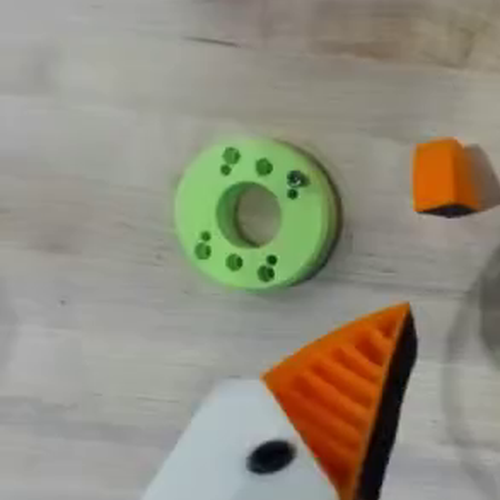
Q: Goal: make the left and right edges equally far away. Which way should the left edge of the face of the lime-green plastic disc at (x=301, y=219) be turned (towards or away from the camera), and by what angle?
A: turn it 23 degrees towards the camera
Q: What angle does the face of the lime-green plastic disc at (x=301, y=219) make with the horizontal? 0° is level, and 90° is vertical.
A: 0 degrees
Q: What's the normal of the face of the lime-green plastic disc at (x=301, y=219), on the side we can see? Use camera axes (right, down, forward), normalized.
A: x=-0.45, y=0.03, z=-0.89
